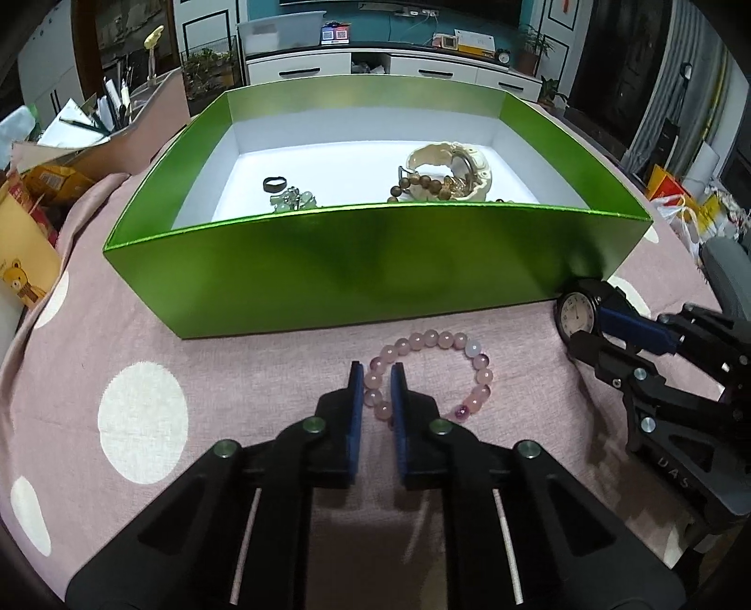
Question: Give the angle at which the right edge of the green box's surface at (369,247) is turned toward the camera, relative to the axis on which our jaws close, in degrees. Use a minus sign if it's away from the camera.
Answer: -8

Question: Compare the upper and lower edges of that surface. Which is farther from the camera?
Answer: the lower edge

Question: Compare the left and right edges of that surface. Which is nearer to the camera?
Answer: the left edge

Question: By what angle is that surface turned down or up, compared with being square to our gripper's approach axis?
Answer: 41° down

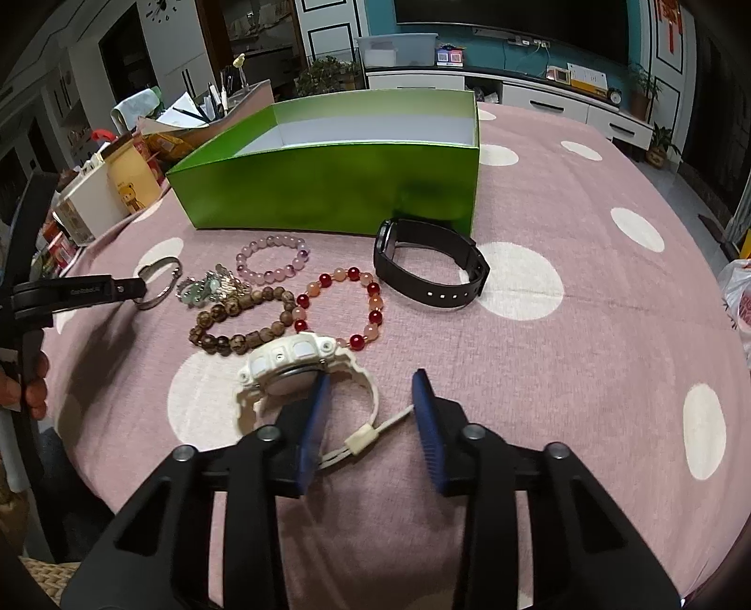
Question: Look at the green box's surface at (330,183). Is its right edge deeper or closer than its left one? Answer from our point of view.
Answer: closer

